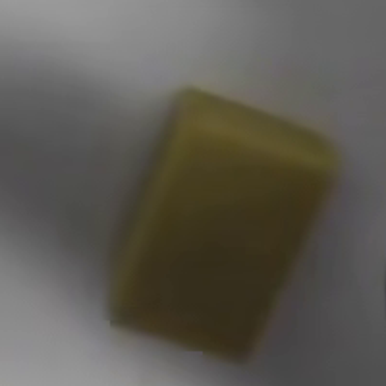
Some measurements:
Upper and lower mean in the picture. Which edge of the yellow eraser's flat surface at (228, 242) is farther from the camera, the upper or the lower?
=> lower
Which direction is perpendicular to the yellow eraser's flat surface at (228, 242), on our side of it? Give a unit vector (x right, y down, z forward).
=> [0.03, 0.45, -0.89]
